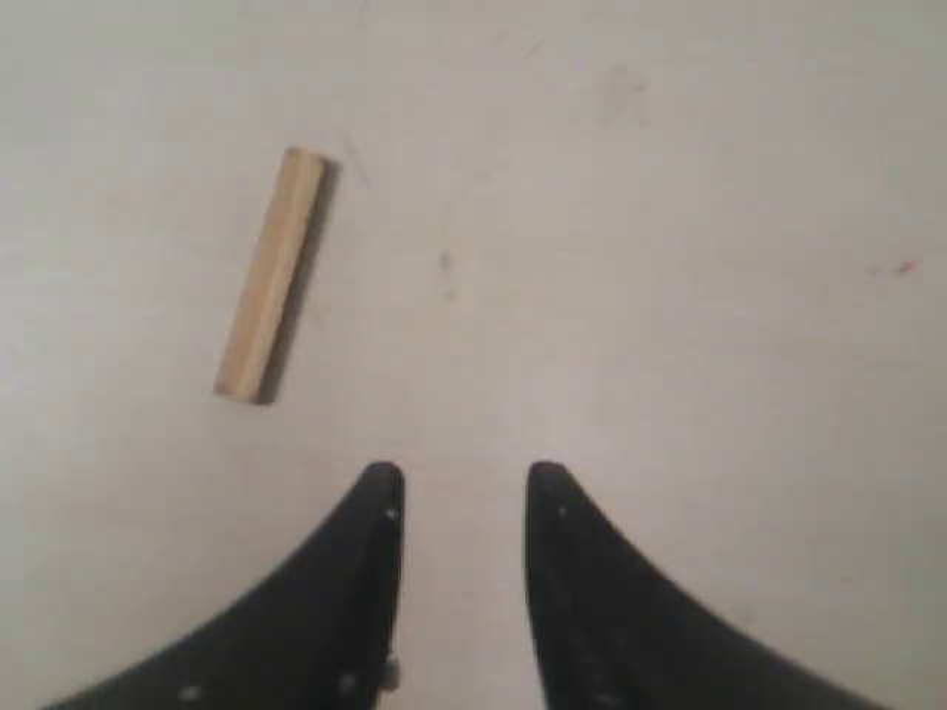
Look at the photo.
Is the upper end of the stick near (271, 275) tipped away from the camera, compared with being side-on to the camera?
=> yes
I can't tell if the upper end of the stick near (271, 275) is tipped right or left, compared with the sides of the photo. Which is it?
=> right
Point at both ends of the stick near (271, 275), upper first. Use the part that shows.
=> (308, 151) and (233, 399)
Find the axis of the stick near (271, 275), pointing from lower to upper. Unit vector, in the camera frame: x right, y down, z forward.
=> x=0.24, y=-0.96, z=0.12
